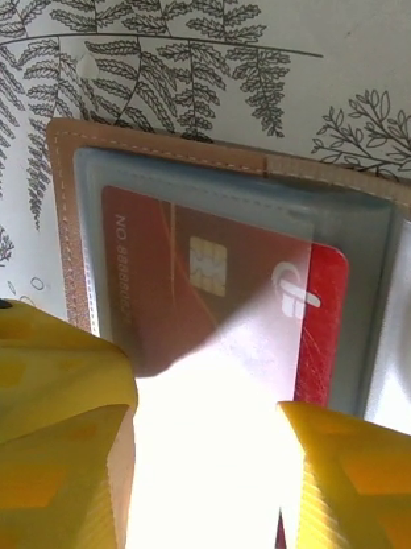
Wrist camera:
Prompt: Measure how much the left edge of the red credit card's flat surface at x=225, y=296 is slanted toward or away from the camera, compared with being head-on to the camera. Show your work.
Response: Normal (right, down, forward): [-0.59, 0.39, -0.71]
Result: 38 deg away from the camera

